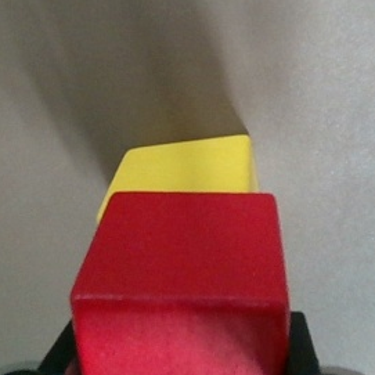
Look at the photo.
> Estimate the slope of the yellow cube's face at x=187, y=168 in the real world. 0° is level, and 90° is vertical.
88 deg
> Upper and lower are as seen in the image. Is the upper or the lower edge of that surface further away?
upper
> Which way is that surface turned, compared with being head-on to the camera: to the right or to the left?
left
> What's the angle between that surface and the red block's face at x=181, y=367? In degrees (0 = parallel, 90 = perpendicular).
84 deg
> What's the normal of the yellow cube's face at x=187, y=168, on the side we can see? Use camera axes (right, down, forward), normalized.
(-0.18, -0.84, -0.52)
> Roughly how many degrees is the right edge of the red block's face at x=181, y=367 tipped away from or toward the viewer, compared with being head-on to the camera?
9 deg toward
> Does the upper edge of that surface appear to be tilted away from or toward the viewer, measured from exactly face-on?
toward
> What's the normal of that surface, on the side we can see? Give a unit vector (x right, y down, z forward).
(-0.11, 0.45, -0.88)
